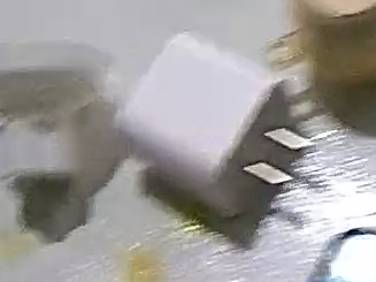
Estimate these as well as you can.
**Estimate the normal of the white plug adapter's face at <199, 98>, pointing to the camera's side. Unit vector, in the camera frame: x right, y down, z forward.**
(-0.31, -0.48, -0.82)

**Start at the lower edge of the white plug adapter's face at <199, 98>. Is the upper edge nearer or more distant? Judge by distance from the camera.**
More distant

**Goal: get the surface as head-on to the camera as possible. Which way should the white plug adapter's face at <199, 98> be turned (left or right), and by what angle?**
Turn it right by 20°

